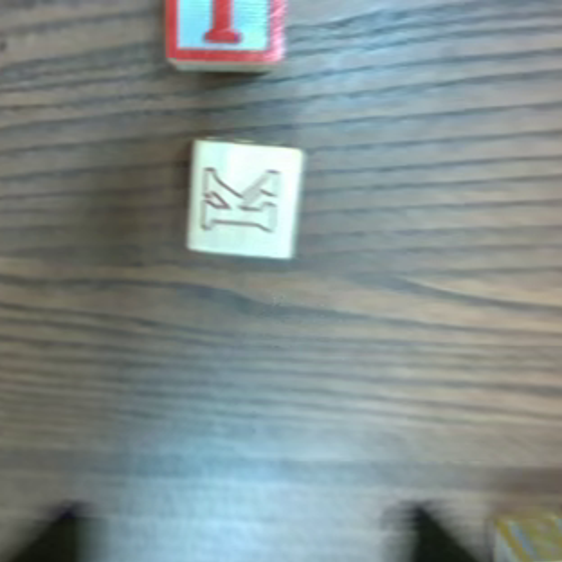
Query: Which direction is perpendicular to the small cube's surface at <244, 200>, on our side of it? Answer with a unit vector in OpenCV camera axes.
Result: (0.03, 0.28, -0.96)
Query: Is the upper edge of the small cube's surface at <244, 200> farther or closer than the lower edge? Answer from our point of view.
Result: Closer
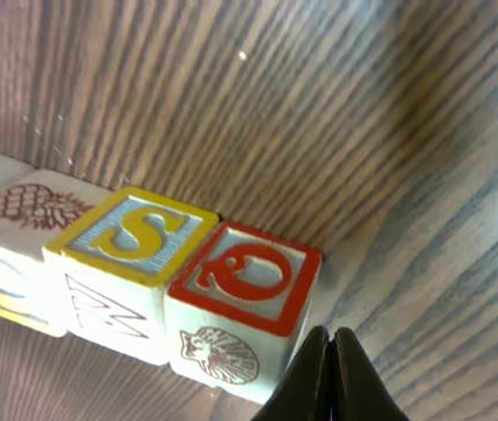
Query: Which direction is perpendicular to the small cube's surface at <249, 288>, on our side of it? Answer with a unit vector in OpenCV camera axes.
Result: (0.06, -0.74, -0.67)
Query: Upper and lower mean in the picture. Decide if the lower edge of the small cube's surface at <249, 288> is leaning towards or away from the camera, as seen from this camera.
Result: Towards
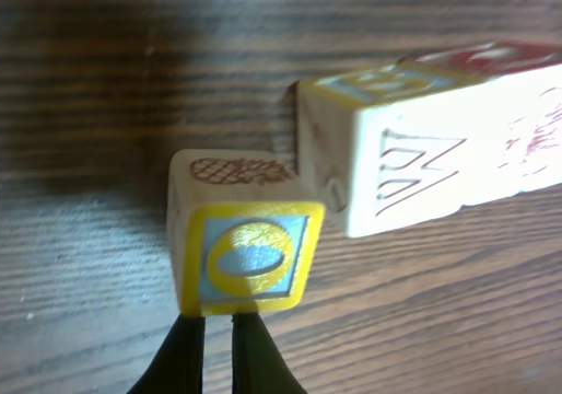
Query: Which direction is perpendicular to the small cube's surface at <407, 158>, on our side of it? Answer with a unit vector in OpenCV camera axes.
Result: (0.36, 0.43, -0.83)
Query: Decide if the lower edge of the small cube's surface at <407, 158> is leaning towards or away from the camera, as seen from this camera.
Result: Away
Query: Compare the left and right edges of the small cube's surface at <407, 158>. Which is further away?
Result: Right
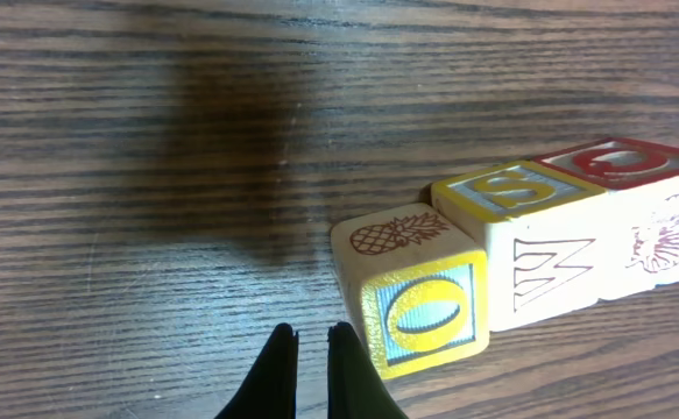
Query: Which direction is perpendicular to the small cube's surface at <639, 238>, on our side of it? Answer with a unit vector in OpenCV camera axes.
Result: (0.22, 0.29, -0.93)
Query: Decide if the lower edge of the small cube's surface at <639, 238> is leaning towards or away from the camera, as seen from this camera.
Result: Away
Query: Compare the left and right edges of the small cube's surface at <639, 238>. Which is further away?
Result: Right
